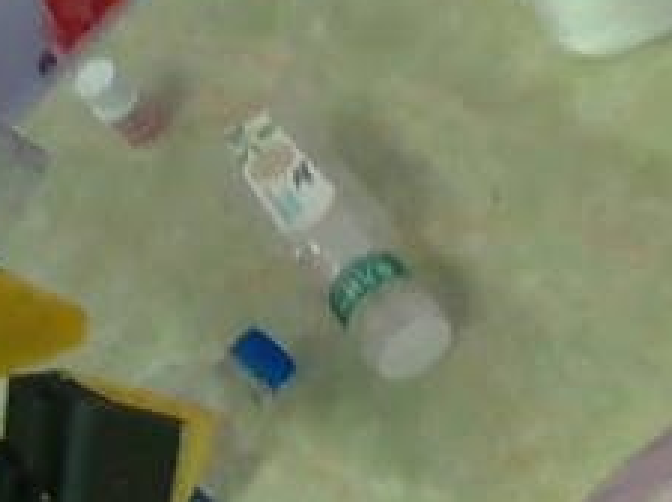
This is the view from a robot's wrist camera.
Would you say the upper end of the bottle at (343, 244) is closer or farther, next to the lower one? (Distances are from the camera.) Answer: farther
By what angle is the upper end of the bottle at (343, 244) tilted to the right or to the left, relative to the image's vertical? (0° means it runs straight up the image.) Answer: left by 34 deg
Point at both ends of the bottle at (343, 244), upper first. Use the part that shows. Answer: (255, 115) and (428, 369)
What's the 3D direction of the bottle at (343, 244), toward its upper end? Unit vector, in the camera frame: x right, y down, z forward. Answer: x=-0.48, y=-0.72, z=0.49
